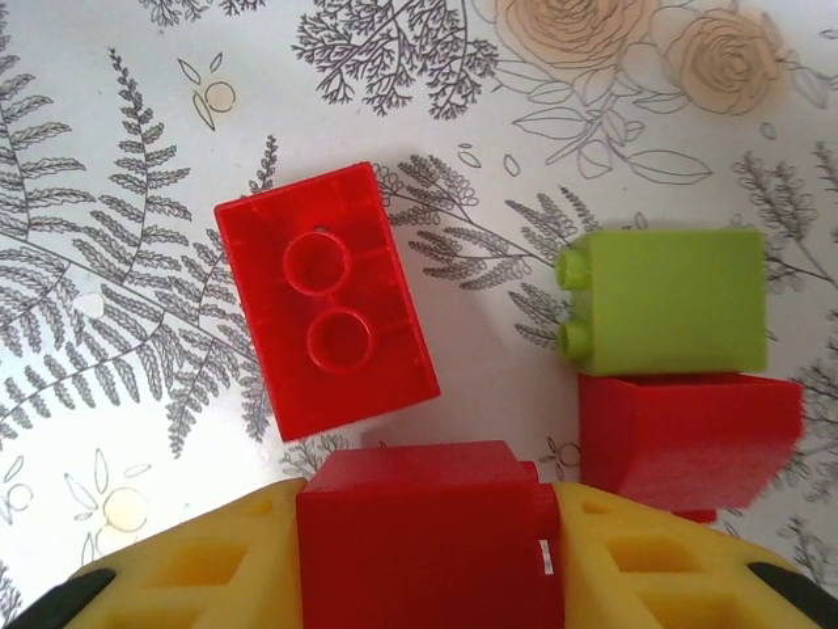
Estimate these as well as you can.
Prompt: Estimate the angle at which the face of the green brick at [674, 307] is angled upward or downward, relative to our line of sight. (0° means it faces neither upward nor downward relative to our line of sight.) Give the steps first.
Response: Normal (right, down, forward): [0.01, -0.07, -1.00]
Result: 5 degrees up

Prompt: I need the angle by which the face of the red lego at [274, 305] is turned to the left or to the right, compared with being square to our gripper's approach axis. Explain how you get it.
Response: Normal (right, down, forward): [0.00, -0.05, -1.00]
Fingers: [0.00, -0.42, 0.91]
Result: 1 degree right

